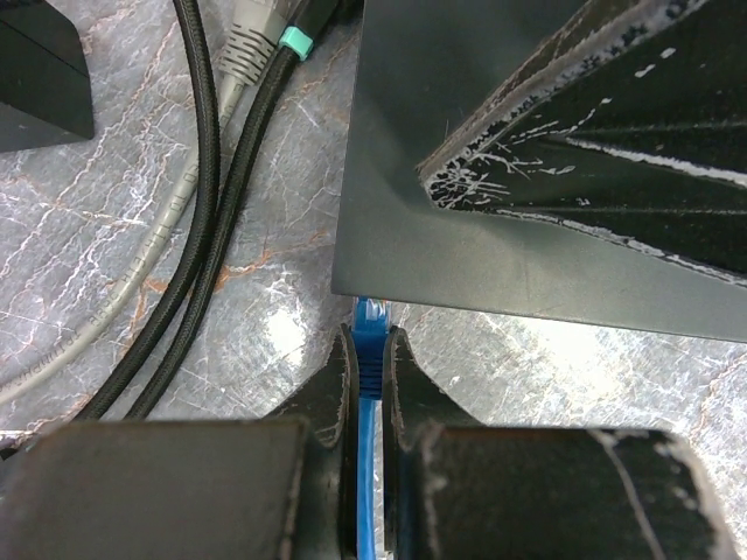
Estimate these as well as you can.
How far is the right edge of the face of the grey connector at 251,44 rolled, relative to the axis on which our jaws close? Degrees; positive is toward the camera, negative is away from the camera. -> -2
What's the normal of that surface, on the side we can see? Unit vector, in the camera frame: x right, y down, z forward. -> x=0.02, y=0.11, z=-0.99
